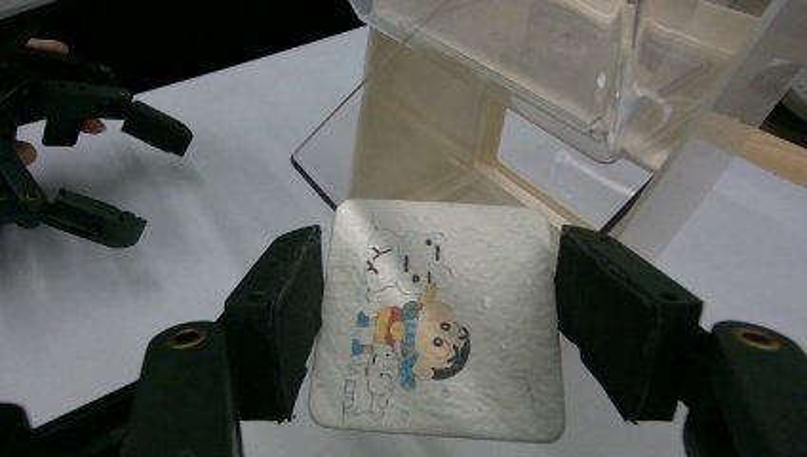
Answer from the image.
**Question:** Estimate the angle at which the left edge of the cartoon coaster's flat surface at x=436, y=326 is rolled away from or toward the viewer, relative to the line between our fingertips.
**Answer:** 2° away

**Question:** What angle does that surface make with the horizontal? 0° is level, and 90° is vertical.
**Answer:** 16°

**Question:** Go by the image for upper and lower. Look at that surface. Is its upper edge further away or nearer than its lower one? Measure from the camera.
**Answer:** further away

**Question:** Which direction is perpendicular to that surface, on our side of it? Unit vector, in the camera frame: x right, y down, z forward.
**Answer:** x=-0.02, y=-0.44, z=-0.90

